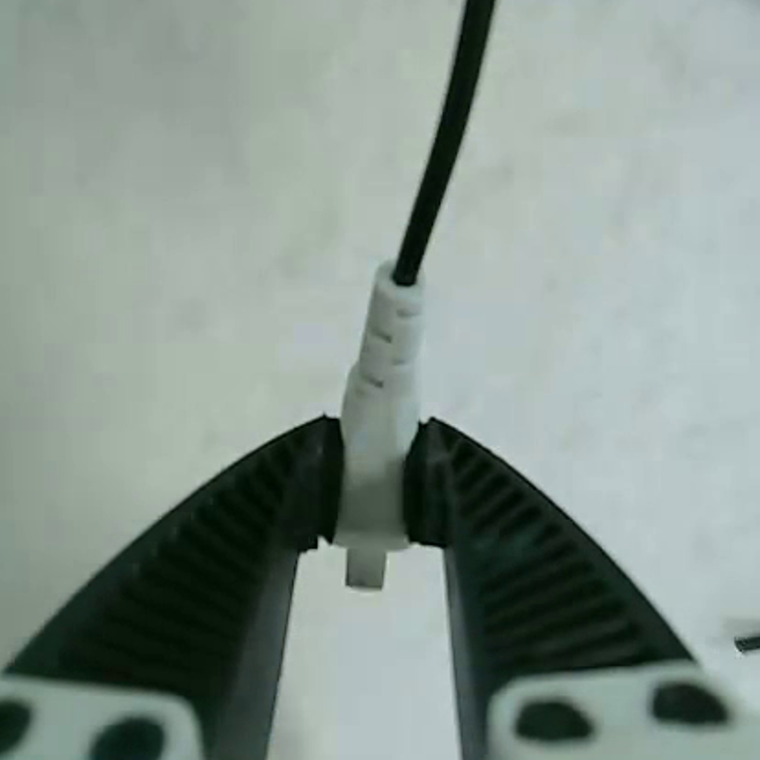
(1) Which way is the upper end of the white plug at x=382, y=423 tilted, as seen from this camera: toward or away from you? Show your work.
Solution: Ends: upper x=401, y=264; lower x=361, y=588
Axis, lower to upper (right, down, forward): x=0.10, y=-0.86, z=-0.50
Result: Toward.
